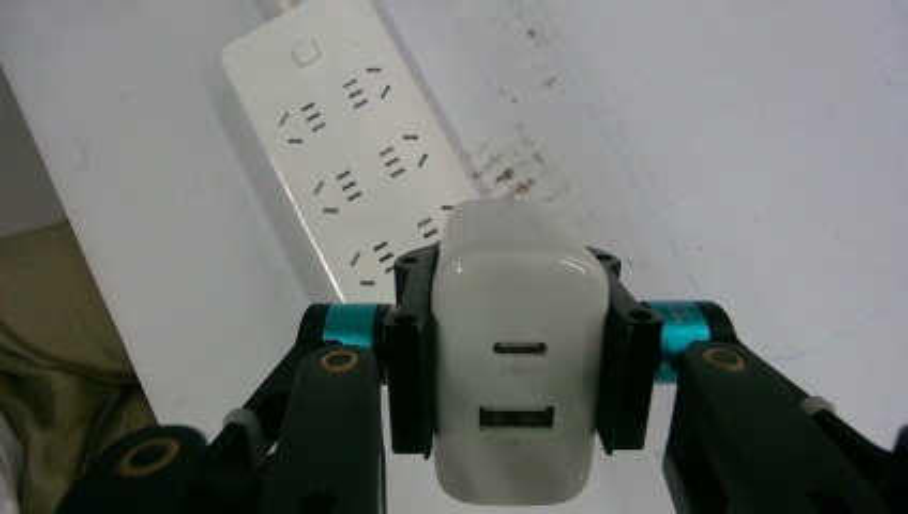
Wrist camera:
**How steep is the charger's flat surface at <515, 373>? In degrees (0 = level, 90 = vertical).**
21°

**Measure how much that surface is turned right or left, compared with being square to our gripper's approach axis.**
0°

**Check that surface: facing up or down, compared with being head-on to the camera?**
down

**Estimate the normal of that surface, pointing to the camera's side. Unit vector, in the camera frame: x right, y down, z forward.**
(0.00, 0.27, -0.96)

